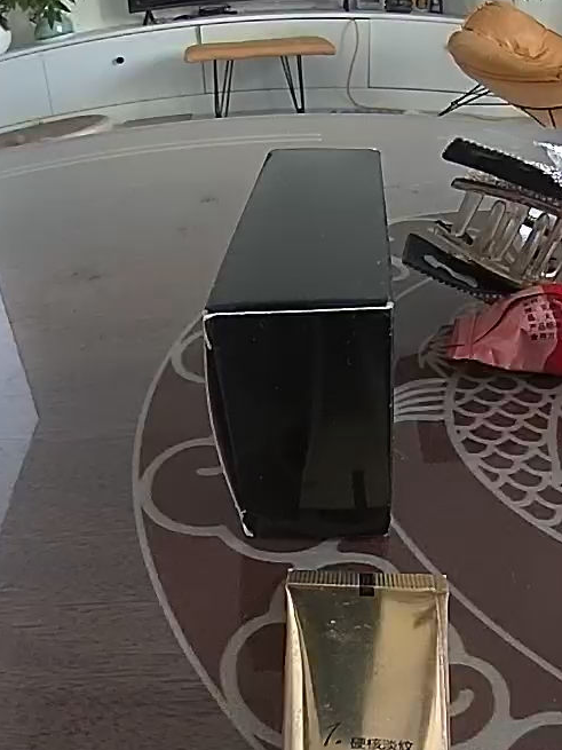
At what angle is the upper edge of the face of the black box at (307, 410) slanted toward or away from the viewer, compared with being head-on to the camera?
toward by 36°

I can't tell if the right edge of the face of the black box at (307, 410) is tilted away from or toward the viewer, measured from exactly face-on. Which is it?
toward

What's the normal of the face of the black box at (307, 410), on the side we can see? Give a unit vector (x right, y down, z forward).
[-0.17, 0.54, -0.82]

